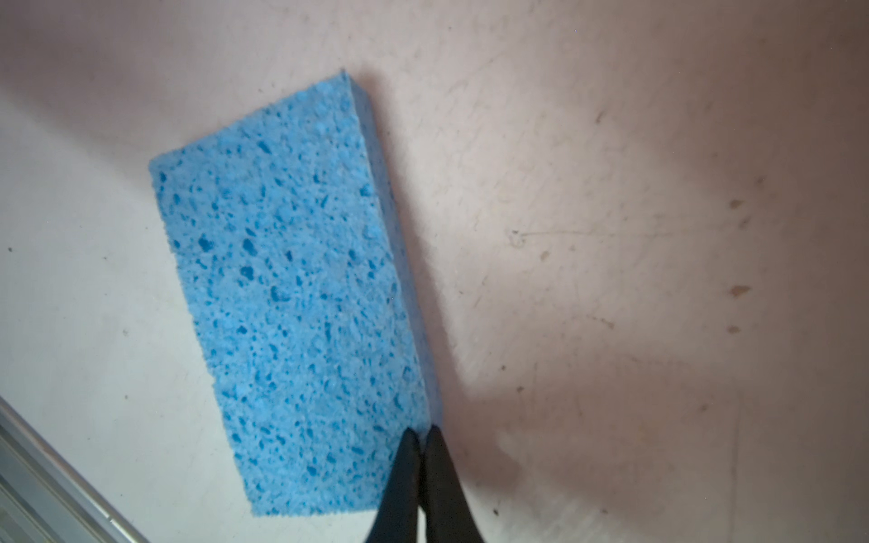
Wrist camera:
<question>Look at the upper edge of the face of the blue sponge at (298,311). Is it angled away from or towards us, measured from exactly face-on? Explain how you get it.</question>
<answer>Normal (right, down, forward): (-0.15, 0.13, -0.98)
Result: towards</answer>
